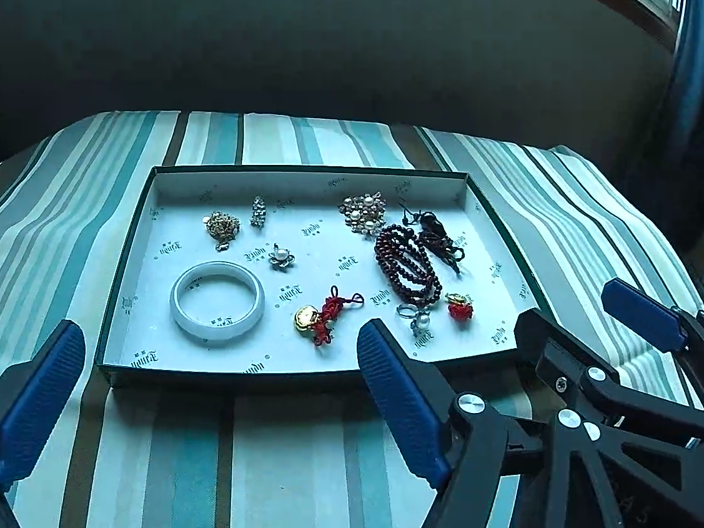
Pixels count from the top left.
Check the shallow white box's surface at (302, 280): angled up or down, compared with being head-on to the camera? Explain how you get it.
Normal (right, down, forward): x=0.21, y=-0.67, z=-0.71
Result: Up.
